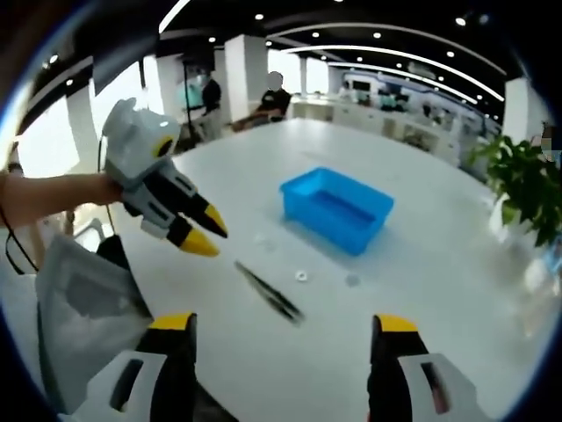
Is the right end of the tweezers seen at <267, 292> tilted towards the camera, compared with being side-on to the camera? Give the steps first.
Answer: Ends: right <302, 321>; left <235, 262>
Axis, left to right (right, down, forward): (0.71, 0.41, -0.57)
Result: Yes
